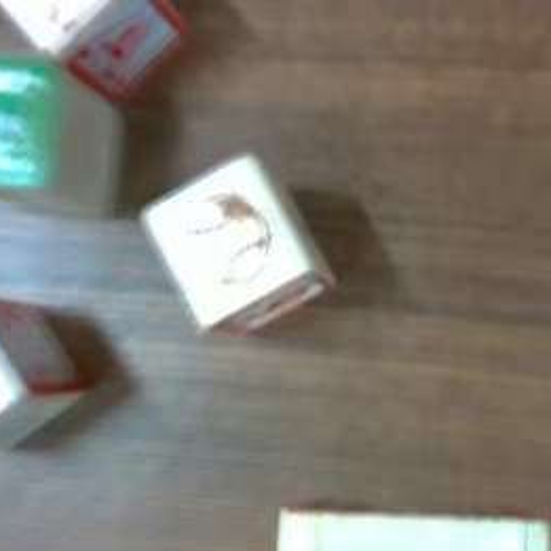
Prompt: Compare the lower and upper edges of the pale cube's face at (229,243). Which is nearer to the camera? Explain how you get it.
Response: Normal (right, down, forward): x=-0.26, y=-0.11, z=-0.96
Result: Lower.

